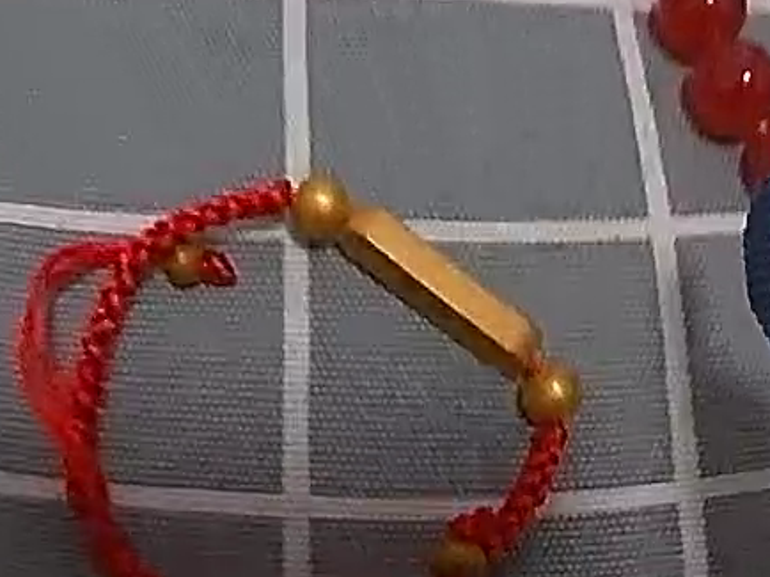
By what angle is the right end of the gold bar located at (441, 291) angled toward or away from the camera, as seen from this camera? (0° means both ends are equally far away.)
toward the camera by 3°
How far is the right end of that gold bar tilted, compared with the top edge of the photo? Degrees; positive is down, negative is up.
39
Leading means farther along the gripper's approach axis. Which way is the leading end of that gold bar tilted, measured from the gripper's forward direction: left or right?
left
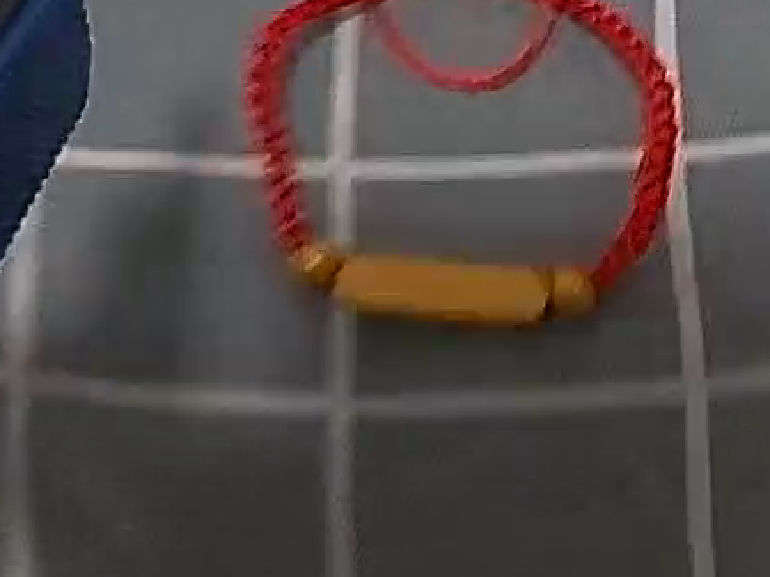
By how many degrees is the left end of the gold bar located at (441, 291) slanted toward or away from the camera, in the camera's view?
away from the camera by 5°
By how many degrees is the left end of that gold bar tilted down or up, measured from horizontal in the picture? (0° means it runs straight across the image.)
up by 6°
